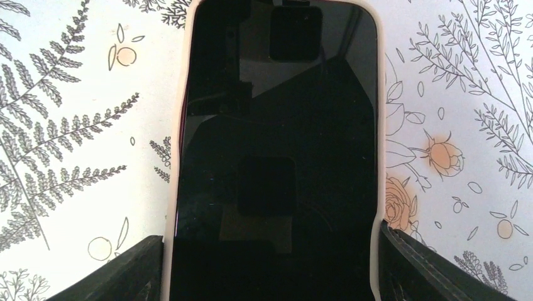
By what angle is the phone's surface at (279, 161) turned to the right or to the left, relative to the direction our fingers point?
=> to the right by 8°
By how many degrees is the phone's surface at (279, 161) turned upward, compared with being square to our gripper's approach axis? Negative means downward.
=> 32
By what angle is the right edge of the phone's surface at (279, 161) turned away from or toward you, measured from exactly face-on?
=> away from me by 7°
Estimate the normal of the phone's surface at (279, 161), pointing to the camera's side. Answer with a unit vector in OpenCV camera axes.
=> [0.08, -0.12, -0.99]
